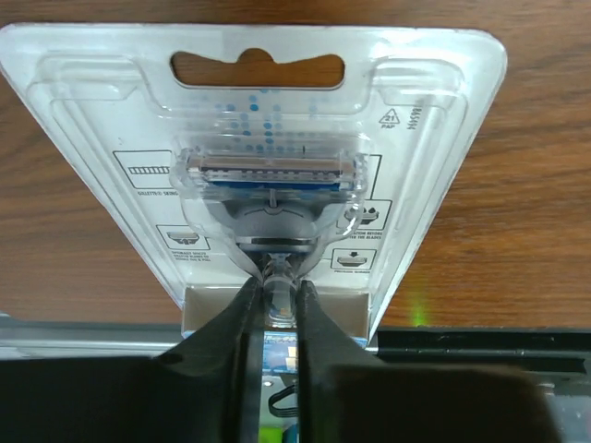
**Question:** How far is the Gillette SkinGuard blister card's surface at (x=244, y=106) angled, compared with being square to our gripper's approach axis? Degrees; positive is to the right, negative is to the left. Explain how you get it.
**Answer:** Normal (right, down, forward): (-0.05, 0.80, -0.60)
Fingers: (0.00, -0.74, 0.67)
Result: -3

